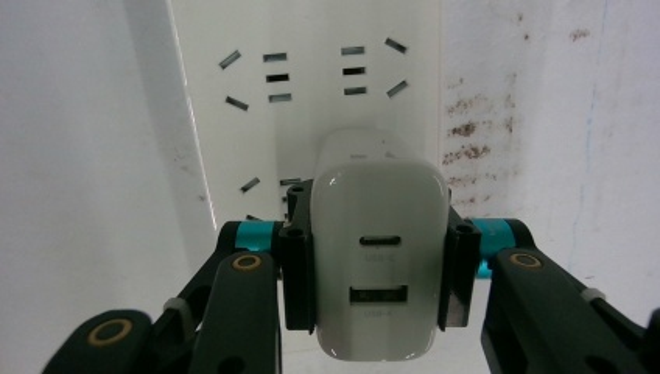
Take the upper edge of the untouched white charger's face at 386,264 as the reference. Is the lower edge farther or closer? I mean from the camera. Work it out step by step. Normal (right, down, forward): x=0.04, y=0.28, z=-0.96
Result: farther
